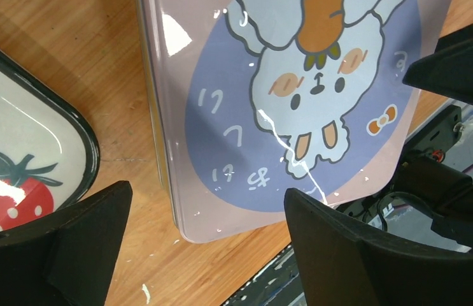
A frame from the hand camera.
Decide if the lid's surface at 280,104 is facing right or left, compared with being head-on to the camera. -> Right
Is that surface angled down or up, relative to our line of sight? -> Down
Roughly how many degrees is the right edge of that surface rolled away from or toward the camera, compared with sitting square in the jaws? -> Away by 23°
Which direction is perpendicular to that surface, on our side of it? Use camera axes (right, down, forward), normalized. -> [0.45, 0.50, -0.74]
